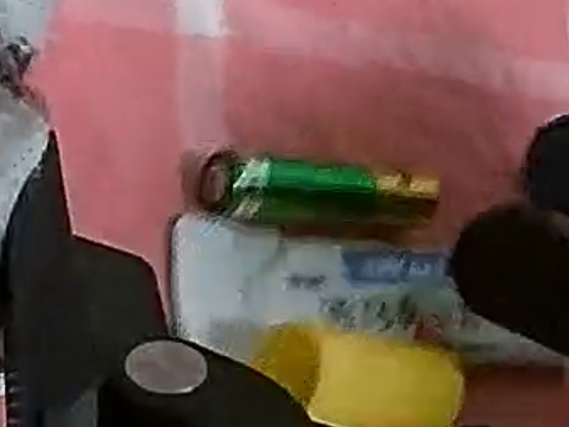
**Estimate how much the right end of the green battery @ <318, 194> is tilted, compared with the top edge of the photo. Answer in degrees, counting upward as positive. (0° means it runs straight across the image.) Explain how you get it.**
Ends: right <438, 204>; left <197, 182>
Result: -5

